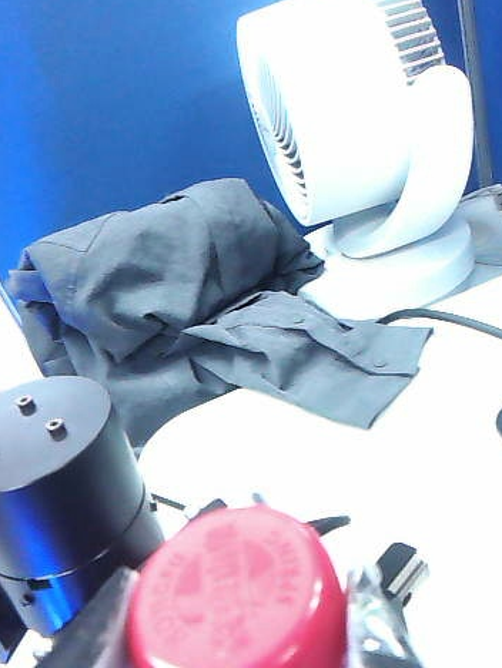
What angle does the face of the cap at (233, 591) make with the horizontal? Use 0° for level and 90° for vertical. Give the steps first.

Normal (right, down, forward): x=-0.14, y=-0.83, z=-0.55
Up: x=-0.30, y=-0.80, z=-0.52
Result: 9 degrees.

